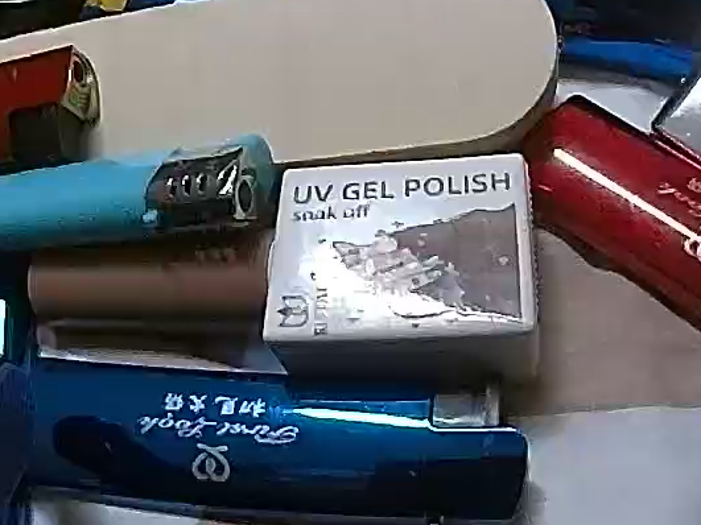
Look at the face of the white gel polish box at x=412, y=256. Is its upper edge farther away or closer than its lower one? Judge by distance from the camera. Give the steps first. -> Normal (right, down, forward): x=-0.20, y=-0.47, z=-0.86
Result: farther away
